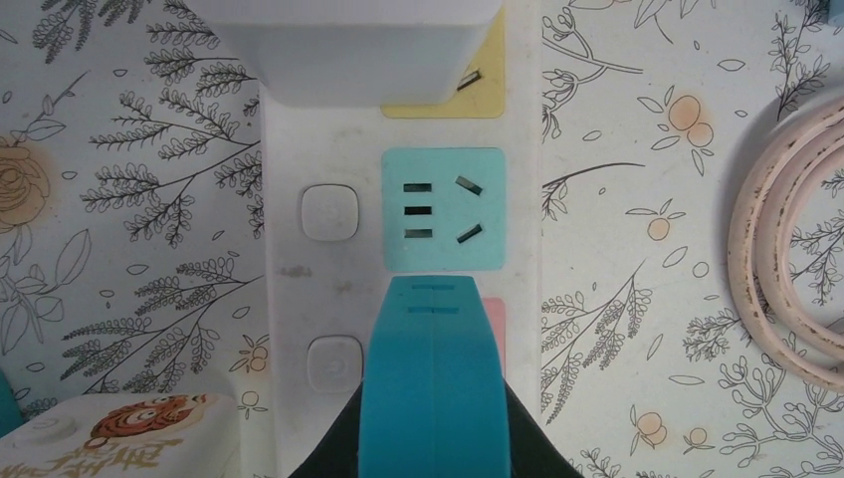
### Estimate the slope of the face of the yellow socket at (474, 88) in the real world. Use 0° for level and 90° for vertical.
2 degrees.

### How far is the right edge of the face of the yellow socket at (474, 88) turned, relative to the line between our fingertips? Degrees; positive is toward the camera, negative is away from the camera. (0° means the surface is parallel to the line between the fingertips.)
-7

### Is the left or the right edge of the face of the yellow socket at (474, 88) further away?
Right.

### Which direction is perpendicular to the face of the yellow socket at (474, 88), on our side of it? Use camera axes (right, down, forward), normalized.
[0.10, 0.09, -0.99]

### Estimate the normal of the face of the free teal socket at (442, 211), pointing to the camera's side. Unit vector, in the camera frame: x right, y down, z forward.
[0.07, 0.08, -0.99]

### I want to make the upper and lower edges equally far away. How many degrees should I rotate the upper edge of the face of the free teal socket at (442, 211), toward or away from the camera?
Turn it 1 degree away from the camera.

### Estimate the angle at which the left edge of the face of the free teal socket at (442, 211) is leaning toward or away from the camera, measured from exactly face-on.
7 degrees toward.

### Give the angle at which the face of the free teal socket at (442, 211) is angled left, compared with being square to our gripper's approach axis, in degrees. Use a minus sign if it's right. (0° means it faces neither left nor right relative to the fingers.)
-6

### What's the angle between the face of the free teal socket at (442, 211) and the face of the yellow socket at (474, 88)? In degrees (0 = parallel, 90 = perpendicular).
2 degrees.

